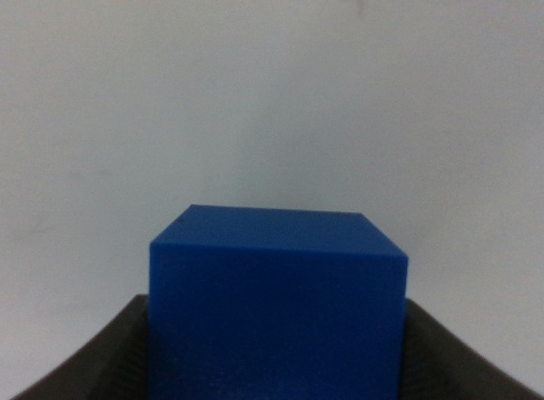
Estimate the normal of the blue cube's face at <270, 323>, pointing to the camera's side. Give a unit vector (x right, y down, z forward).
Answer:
x=0.05, y=0.11, z=-0.99
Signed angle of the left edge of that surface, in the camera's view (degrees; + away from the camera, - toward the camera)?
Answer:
-3
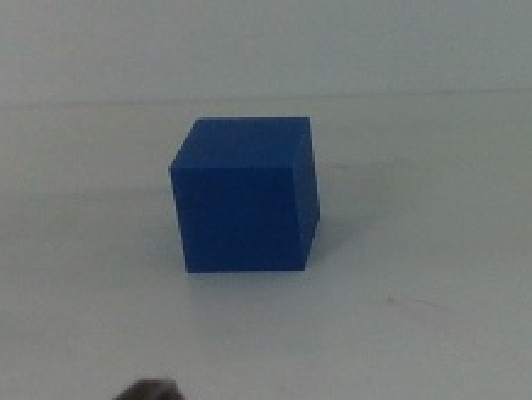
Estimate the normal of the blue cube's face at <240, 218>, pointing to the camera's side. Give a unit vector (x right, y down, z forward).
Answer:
x=-0.18, y=0.50, z=-0.85
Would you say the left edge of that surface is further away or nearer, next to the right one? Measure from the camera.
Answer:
further away
